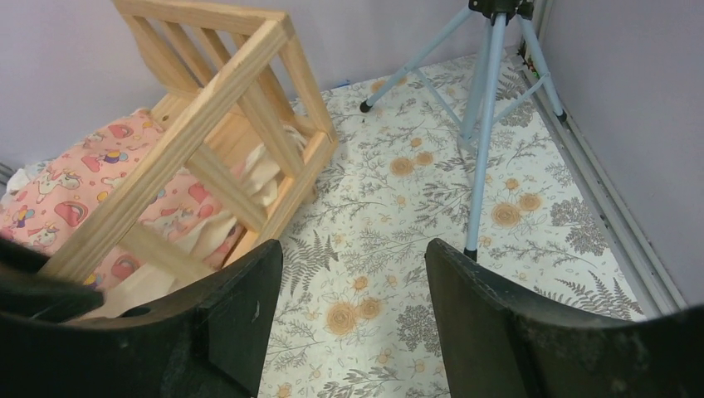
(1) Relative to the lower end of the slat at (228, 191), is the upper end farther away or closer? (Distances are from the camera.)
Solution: closer
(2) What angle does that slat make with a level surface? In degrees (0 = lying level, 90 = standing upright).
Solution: 90 deg
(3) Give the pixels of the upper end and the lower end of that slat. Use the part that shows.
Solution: (191, 152) and (263, 228)
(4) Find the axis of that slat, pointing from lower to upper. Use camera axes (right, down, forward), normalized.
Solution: x=-0.21, y=-0.51, z=-0.84
